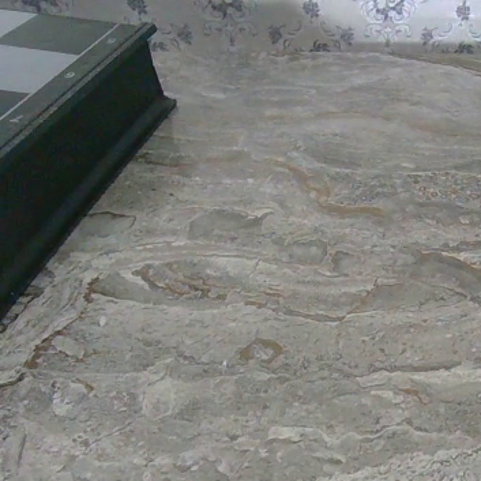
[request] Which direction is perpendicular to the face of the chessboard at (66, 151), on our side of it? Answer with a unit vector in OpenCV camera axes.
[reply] [0.94, 0.09, -0.32]
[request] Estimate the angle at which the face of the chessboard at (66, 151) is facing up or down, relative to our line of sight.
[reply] 4° down.
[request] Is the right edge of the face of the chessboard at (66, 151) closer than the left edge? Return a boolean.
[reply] False
